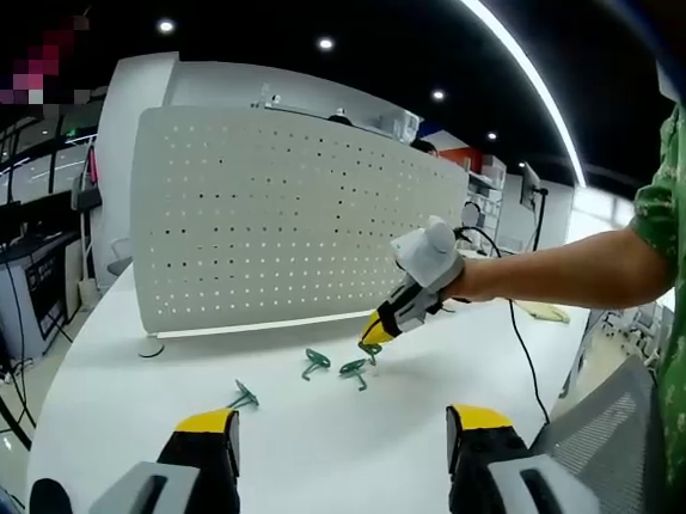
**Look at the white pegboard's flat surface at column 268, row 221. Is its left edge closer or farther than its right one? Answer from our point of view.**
Closer

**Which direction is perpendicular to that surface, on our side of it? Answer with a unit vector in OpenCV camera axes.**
[0.49, 0.26, -0.83]

